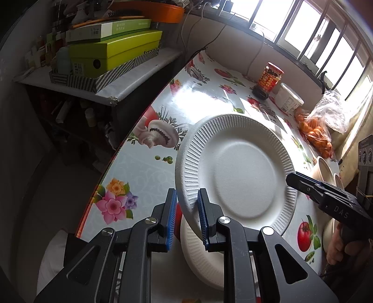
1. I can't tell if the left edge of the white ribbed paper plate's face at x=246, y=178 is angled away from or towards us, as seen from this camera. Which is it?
Towards
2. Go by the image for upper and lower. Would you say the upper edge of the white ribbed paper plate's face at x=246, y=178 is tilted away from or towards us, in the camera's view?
Away
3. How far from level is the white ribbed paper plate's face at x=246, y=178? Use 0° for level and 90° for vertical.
8 degrees
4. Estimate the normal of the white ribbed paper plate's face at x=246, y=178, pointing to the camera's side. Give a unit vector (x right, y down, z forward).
(0.27, -0.43, -0.86)
